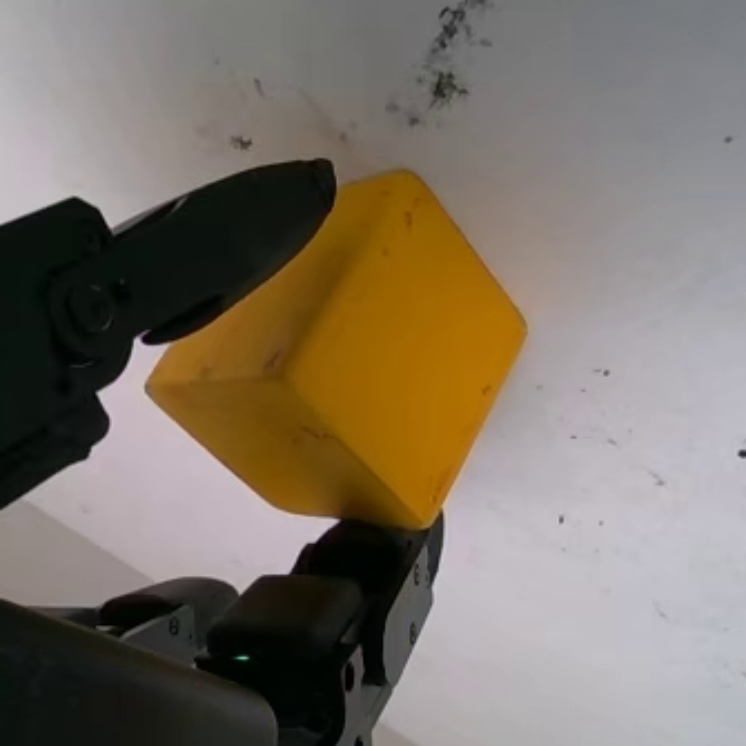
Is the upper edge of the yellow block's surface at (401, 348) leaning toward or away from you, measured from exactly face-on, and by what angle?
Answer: away by 1°
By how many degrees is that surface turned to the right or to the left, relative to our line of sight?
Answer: right by 45°
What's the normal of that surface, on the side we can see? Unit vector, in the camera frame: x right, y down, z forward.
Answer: x=0.69, y=0.01, z=-0.73
